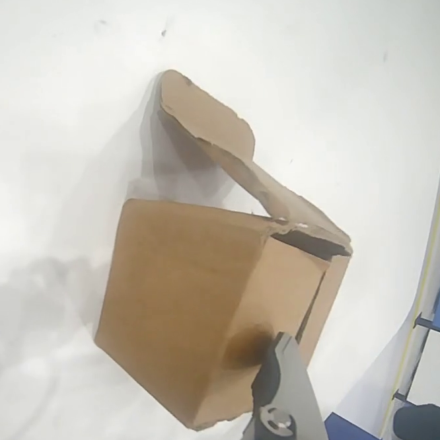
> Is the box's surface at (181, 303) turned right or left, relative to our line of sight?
Left.
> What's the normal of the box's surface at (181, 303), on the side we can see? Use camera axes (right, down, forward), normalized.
x=-0.53, y=-0.16, z=-0.83
